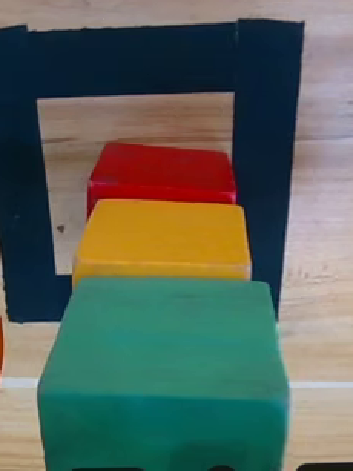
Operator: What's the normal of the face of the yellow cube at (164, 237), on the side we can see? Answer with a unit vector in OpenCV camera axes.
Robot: x=0.05, y=-0.88, z=-0.47
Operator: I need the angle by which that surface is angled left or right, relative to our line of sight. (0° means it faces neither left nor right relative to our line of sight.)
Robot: Right by 5 degrees.
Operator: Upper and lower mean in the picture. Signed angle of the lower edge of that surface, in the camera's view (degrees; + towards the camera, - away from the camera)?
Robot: 61
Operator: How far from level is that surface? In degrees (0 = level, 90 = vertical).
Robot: 84 degrees.
